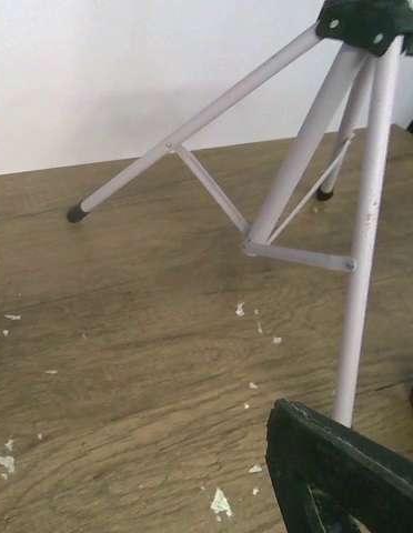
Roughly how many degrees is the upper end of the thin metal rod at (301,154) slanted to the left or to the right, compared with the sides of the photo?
right by 28 degrees
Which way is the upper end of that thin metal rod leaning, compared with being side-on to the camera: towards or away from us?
towards
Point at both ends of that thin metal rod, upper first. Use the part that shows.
(358,47) and (253,242)
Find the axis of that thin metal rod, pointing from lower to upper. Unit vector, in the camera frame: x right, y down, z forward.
(0.30, -0.68, -0.67)
